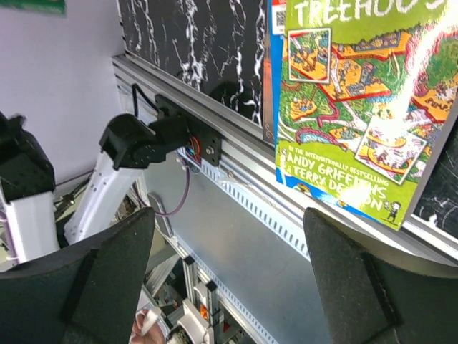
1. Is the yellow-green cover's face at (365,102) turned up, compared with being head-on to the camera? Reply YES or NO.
NO
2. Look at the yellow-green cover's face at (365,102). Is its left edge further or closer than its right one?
further
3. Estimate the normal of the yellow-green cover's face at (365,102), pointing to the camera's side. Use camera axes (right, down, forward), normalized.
[-0.77, 0.39, -0.51]
